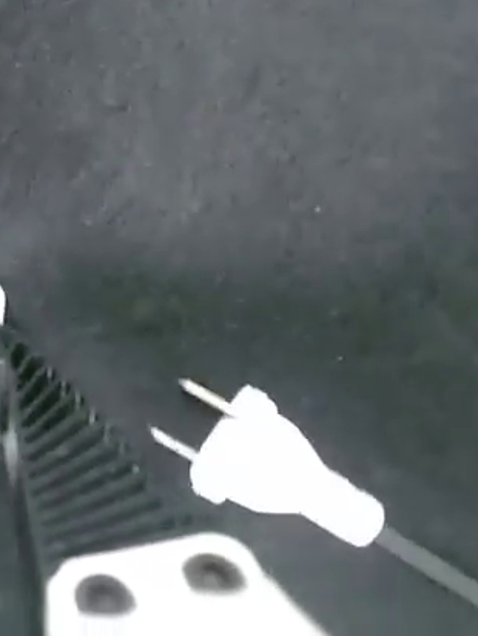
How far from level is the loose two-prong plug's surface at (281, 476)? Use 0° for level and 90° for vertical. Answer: 3°
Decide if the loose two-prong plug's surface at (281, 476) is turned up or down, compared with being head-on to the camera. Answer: down
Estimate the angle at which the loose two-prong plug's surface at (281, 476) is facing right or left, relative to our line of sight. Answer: right by 13°
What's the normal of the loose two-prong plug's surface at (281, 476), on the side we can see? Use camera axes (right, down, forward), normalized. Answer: (0.17, 0.25, -0.95)
